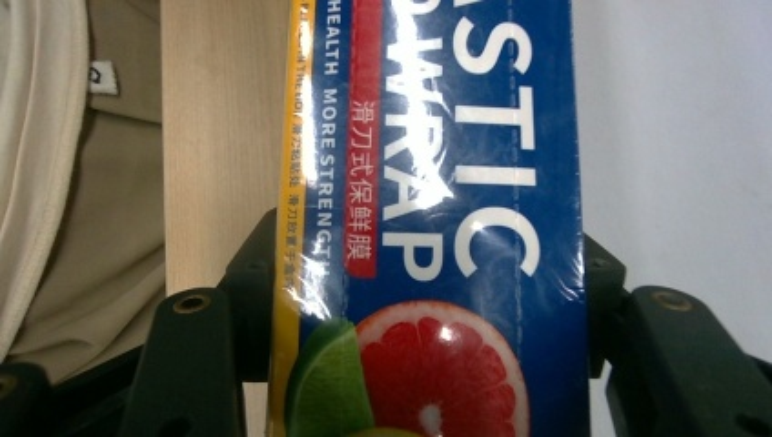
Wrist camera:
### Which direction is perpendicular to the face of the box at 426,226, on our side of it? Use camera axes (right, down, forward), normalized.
x=0.03, y=-0.13, z=-0.99

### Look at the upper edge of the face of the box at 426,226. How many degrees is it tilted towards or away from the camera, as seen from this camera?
6° away

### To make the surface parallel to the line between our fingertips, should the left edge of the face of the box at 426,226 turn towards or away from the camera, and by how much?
Turn it 1° away from the camera

